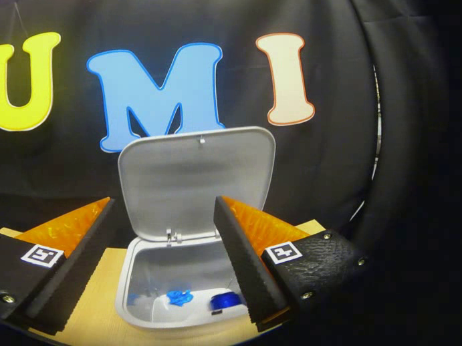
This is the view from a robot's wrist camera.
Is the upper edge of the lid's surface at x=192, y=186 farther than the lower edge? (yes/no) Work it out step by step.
Normal (right, down, forward): x=0.33, y=0.49, z=-0.81
Result: No.
